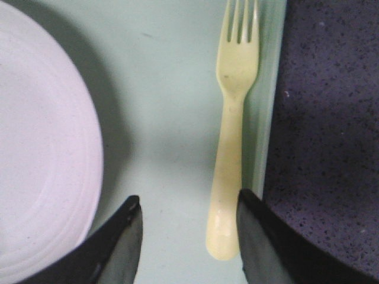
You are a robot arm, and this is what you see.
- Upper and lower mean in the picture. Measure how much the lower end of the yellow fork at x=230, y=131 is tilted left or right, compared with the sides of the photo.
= 5° left.
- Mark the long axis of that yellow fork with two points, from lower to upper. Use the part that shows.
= x=220, y=259 and x=242, y=0
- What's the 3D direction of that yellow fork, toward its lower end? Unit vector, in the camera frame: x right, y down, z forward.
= [-0.09, 1.00, 0.03]
